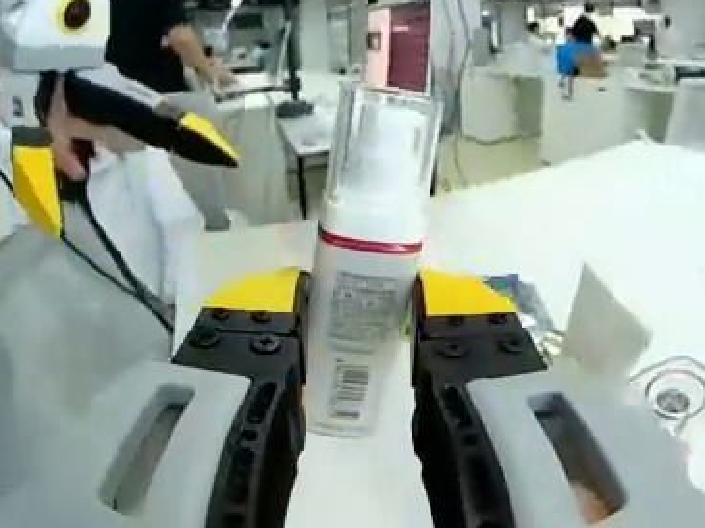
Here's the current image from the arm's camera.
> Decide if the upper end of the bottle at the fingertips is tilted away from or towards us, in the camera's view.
Towards us.
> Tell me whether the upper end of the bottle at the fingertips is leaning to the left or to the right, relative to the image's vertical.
To the right.
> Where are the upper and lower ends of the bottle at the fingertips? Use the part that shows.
[391, 86] and [336, 437]
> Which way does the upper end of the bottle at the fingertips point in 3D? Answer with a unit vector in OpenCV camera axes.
(0.13, -0.90, -0.41)
